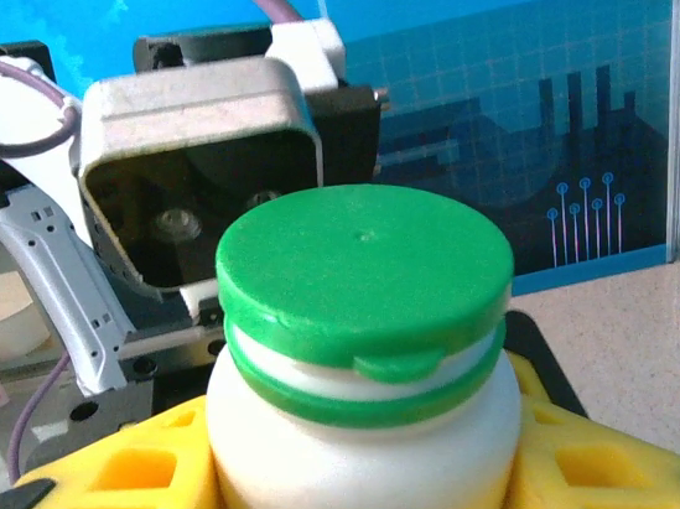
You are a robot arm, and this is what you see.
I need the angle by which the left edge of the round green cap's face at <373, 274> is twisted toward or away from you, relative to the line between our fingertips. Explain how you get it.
Normal (right, down, forward): x=-0.01, y=-0.85, z=-0.52
Line between the fingertips: x=1.00, y=-0.01, z=-0.05
Result: 1° toward
